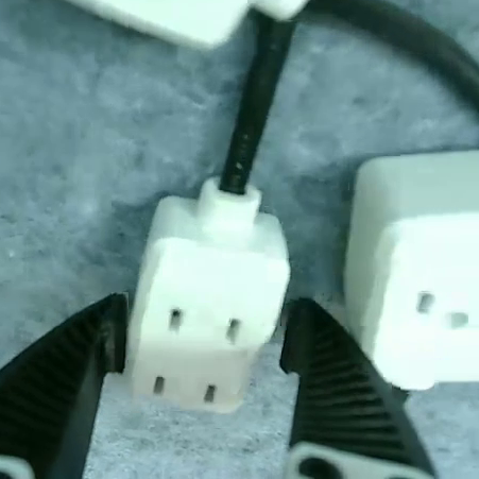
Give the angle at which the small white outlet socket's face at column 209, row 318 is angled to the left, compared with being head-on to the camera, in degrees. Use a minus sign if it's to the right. -1
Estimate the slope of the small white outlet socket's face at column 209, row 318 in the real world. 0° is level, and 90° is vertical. 8 degrees
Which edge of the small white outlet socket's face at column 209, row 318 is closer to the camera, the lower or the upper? the upper edge
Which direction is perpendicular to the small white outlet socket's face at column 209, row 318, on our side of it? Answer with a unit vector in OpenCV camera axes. (0.07, 0.52, -0.85)
